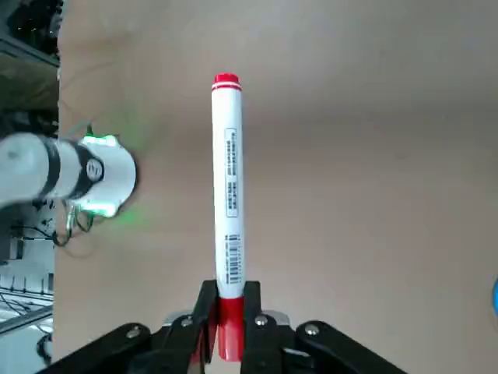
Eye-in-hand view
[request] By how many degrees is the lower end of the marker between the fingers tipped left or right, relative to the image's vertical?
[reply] Right by 1 deg
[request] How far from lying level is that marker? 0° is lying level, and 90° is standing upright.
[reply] 0 deg
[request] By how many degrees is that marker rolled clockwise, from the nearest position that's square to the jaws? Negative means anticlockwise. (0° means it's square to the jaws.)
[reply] -1
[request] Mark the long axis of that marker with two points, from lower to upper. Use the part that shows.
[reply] column 232, row 361 and column 225, row 72
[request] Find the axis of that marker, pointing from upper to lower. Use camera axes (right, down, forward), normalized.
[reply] (0.03, 1.00, -0.06)
